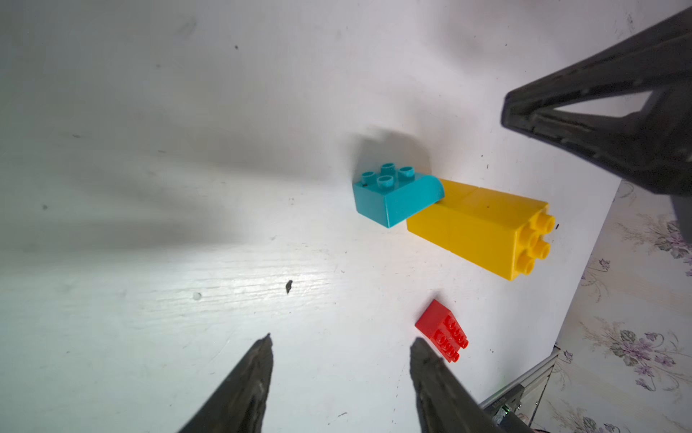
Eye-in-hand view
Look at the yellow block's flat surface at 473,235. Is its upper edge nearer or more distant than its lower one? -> Nearer
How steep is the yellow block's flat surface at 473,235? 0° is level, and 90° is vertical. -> 89°
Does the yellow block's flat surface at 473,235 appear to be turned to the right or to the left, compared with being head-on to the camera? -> Left
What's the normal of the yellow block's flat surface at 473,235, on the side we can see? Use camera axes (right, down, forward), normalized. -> (-0.82, 0.43, -0.38)
